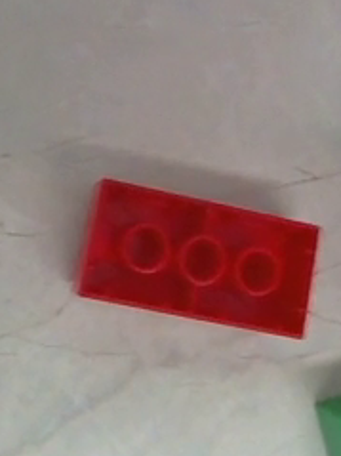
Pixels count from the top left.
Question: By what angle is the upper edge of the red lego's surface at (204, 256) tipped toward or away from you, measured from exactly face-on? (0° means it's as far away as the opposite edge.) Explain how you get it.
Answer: Normal (right, down, forward): [0.21, -0.06, -0.98]
Result: Away by 2°

